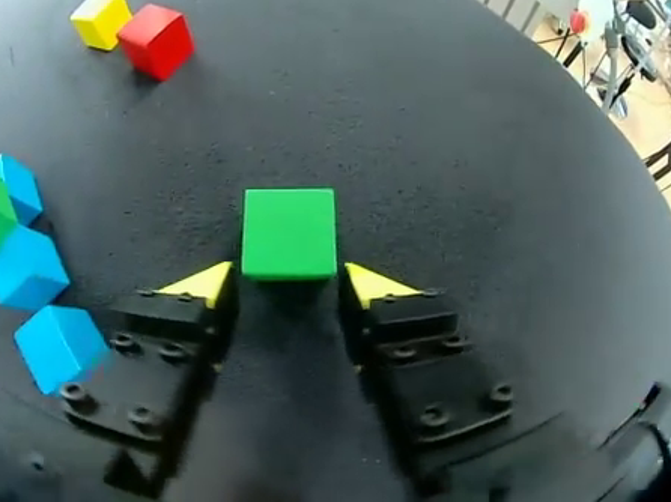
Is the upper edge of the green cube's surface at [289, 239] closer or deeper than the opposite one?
deeper
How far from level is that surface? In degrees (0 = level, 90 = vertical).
1 deg
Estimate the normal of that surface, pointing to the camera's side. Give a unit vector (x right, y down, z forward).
[0.09, -0.13, -0.99]
